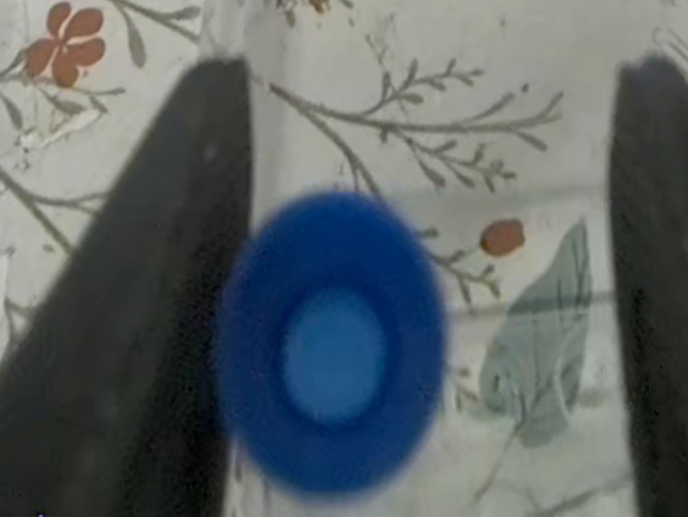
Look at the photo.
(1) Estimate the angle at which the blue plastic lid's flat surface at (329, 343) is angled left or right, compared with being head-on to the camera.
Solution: 0 degrees
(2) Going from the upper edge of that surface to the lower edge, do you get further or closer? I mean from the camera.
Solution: further
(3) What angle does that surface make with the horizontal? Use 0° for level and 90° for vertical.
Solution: 17 degrees
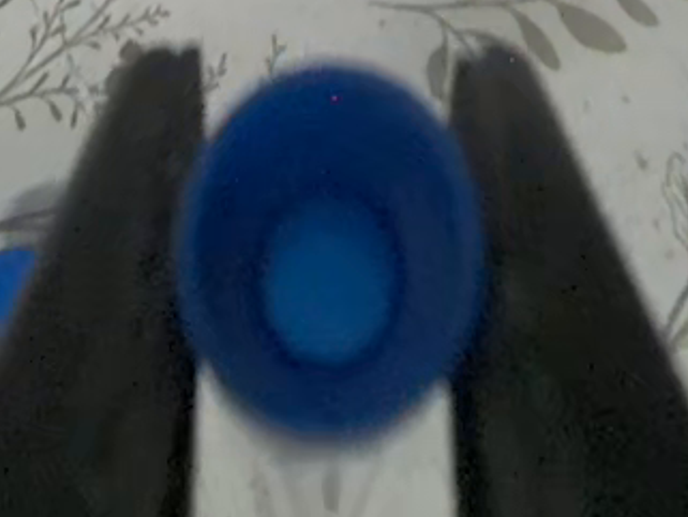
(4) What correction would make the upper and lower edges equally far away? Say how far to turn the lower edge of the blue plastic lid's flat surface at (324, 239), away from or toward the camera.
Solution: turn it 1 degree away from the camera
